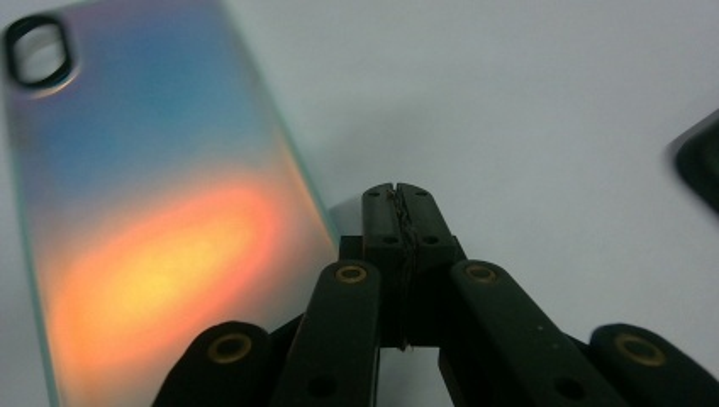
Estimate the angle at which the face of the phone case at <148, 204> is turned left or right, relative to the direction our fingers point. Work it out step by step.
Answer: Normal (right, down, forward): [0.07, -0.37, -0.93]
Fingers: [0.00, -0.30, 0.95]
Result: 6° right.
